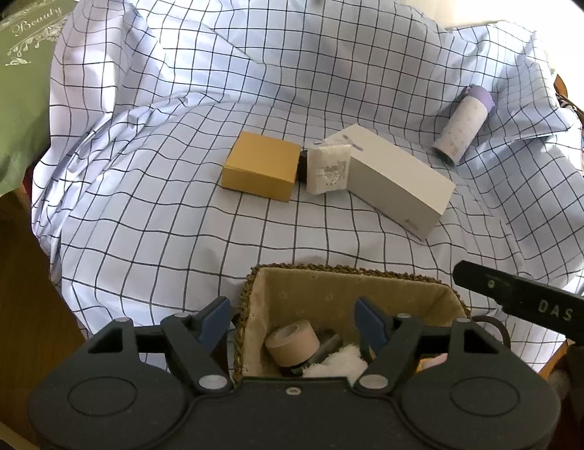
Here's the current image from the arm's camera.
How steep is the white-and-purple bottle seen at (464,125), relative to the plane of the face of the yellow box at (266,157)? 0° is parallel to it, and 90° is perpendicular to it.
50°
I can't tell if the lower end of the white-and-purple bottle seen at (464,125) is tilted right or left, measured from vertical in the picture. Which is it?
left
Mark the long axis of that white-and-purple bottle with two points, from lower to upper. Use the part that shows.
(442,161) and (485,89)
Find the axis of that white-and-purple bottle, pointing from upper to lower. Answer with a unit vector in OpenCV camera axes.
x=-0.56, y=0.80, z=0.20
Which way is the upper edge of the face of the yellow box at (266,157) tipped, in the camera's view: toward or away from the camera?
away
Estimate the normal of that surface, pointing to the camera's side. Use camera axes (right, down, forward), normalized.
x=0.22, y=-0.60, z=-0.77
